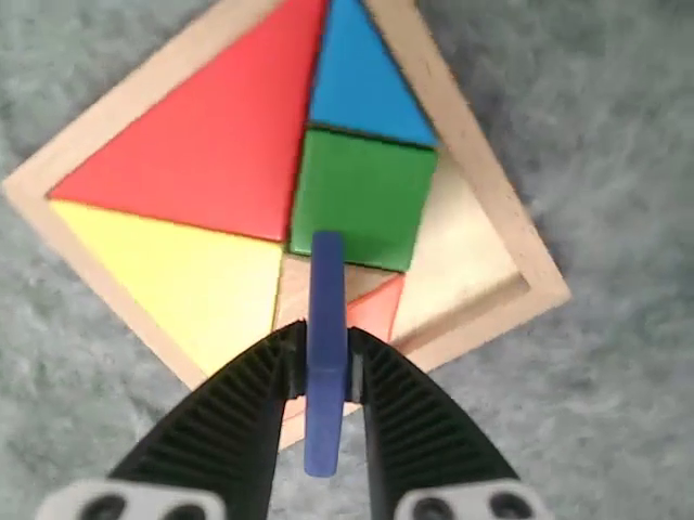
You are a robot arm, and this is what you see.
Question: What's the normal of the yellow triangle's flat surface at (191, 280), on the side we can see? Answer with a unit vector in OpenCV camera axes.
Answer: [-0.11, 0.42, -0.90]

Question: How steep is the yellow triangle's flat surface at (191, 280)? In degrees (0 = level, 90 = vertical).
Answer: 0°

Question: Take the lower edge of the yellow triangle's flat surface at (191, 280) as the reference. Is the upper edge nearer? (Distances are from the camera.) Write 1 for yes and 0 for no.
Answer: 1

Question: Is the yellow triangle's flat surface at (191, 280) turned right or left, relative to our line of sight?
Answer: left

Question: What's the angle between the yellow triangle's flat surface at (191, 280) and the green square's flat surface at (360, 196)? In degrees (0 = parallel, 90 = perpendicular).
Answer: 4°

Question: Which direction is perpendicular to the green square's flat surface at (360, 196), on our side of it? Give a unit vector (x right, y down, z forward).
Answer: [-0.05, 0.40, -0.92]

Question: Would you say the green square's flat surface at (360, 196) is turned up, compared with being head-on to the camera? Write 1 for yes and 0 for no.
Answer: 0

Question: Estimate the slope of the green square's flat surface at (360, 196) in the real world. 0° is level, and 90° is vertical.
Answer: 3°

